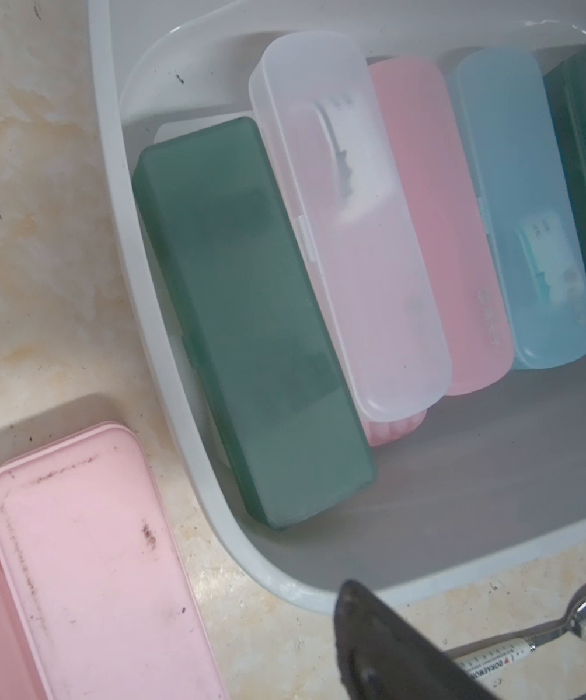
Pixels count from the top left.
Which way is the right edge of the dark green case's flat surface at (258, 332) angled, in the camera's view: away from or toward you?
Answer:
Away
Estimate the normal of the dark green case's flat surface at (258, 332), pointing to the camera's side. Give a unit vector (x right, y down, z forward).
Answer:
x=0.50, y=-0.08, z=-0.87
